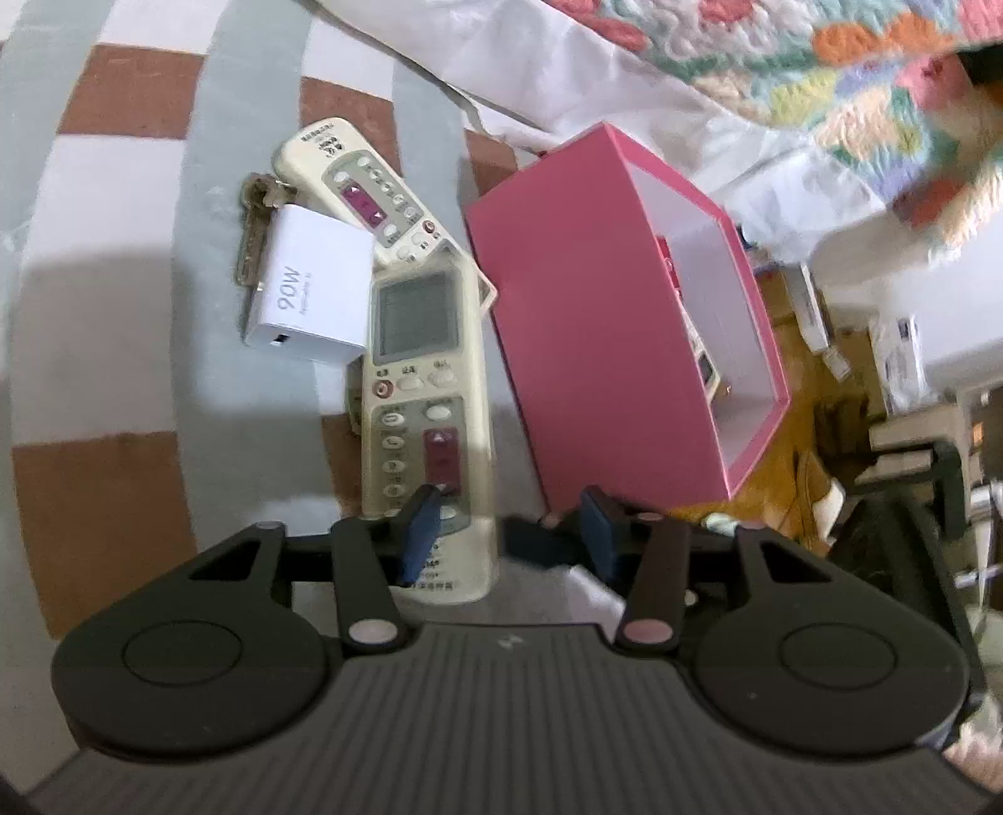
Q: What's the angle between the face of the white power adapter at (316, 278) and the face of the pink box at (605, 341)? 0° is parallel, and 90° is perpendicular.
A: 89 deg
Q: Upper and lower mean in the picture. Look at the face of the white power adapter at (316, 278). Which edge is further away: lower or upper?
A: upper
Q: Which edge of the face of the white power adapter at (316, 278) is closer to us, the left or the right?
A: left
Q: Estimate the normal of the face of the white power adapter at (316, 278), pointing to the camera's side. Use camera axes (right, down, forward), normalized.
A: x=0.69, y=-0.19, z=-0.70
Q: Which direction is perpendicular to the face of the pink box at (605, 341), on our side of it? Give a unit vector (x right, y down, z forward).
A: x=-0.67, y=0.18, z=-0.72
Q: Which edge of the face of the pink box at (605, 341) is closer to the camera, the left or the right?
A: right
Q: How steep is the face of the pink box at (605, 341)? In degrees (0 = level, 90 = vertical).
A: 90 deg
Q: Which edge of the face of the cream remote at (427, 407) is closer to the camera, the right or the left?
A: right
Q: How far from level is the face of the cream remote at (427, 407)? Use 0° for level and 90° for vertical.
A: 65 deg
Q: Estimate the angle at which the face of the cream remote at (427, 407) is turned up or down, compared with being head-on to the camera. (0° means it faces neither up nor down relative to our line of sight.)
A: 21 deg up
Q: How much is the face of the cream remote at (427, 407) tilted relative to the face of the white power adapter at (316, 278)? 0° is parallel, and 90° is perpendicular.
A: 64 deg
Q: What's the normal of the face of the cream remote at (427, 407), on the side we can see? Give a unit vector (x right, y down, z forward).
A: x=-0.35, y=-0.31, z=-0.88
